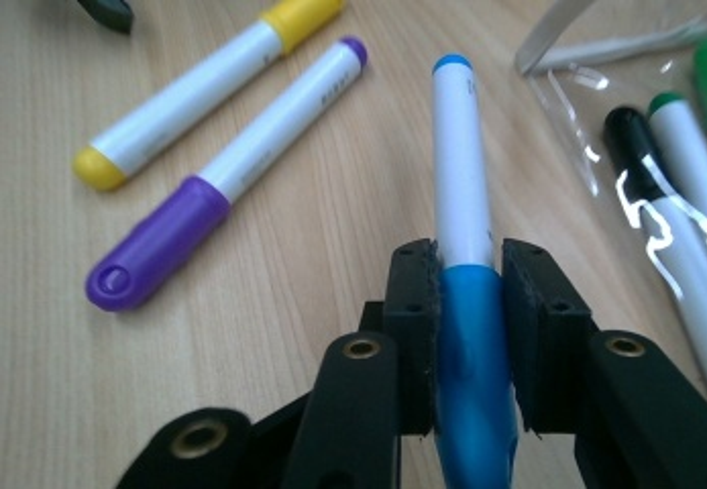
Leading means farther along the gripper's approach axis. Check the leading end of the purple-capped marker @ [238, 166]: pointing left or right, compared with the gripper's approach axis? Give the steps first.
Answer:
Ends: right [363, 45]; left [97, 304]
Axis, left to right (right, down, forward): x=0.57, y=-0.75, z=0.35
Fingers: x=0.16, y=-0.29, z=0.94
Result: right
